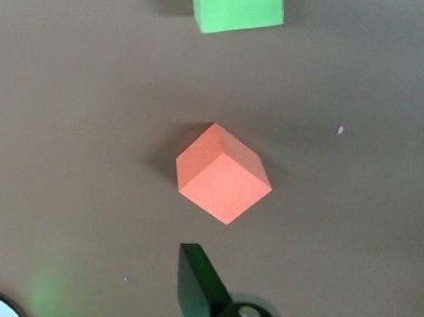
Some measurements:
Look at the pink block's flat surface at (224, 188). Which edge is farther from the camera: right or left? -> The right edge.
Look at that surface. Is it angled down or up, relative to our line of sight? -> Down.
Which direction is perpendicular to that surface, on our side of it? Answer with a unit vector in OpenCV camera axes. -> (0.11, 0.53, -0.84)
